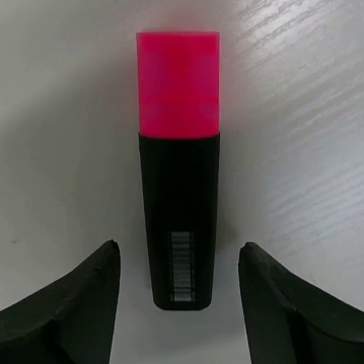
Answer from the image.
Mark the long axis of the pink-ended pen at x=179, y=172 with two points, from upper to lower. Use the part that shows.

x=178, y=31 and x=180, y=310

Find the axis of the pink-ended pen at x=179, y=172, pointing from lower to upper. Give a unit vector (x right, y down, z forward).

(-0.01, -0.92, -0.40)

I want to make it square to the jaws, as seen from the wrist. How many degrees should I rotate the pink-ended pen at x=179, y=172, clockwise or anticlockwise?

0 degrees

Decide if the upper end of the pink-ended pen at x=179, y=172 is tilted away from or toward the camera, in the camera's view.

toward

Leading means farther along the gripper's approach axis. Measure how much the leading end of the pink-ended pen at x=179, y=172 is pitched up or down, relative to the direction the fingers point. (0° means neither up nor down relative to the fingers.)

66 degrees up

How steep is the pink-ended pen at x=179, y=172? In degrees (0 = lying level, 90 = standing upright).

3 degrees

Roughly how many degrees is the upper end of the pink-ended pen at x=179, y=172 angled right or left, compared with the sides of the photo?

0 degrees

